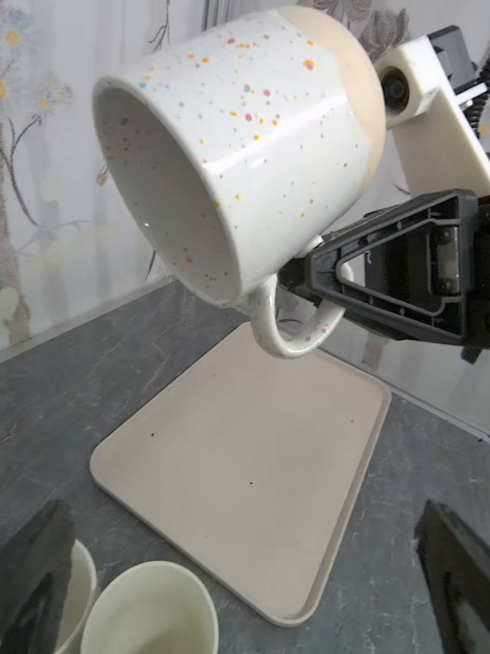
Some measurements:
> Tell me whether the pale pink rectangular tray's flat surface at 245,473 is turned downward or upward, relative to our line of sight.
up
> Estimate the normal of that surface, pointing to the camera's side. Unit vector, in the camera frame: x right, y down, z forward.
(0.17, -0.82, -0.54)
